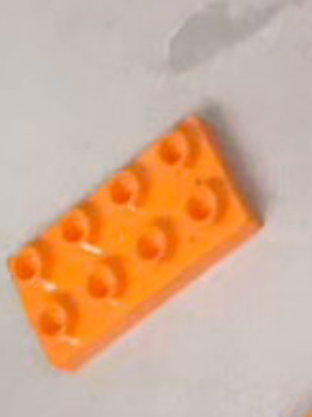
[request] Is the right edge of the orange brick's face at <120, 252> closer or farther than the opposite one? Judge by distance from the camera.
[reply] closer
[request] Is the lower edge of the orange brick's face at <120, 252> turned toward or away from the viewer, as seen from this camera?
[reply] toward the viewer
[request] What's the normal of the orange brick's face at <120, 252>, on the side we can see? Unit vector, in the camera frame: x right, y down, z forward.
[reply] x=-0.48, y=-0.22, z=-0.85
